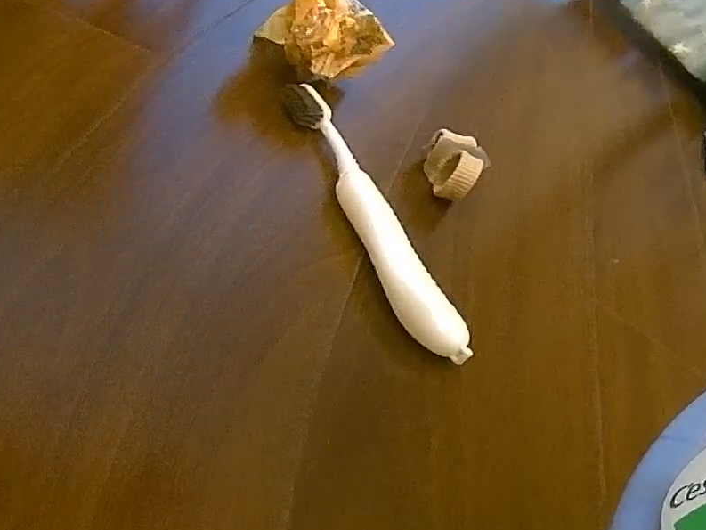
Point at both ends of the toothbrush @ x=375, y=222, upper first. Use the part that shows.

x=300, y=77 and x=456, y=367

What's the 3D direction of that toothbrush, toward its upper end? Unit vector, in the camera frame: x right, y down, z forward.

x=-0.42, y=-0.75, z=0.51

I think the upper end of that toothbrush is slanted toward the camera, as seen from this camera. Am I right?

Nope

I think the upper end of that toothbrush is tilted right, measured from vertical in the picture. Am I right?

Nope

